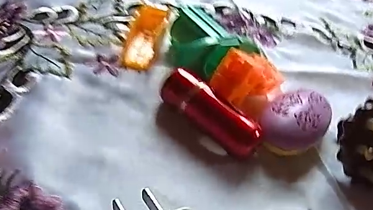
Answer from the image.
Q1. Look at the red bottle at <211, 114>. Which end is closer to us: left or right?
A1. right

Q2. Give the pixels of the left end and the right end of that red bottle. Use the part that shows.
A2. <167, 78> and <254, 151>

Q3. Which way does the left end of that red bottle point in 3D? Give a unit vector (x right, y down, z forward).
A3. x=-0.71, y=-0.61, z=0.36

